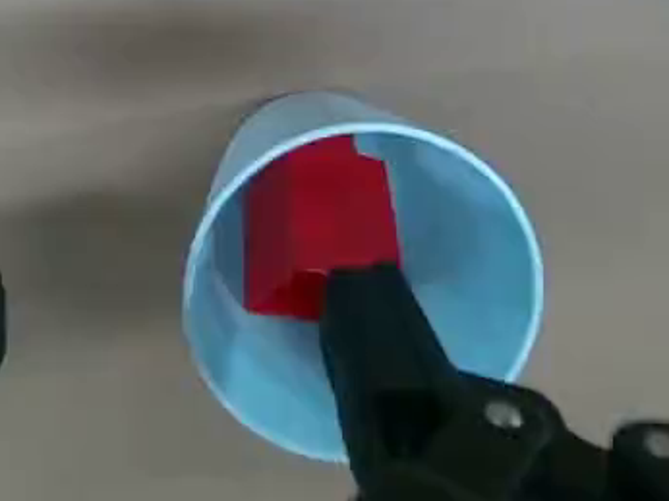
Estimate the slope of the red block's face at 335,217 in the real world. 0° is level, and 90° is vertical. 50 degrees
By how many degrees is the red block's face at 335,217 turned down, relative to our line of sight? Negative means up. -30
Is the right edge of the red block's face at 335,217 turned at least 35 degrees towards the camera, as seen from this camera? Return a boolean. false
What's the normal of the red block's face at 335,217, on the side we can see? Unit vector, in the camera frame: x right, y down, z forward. (0.25, -0.45, -0.86)
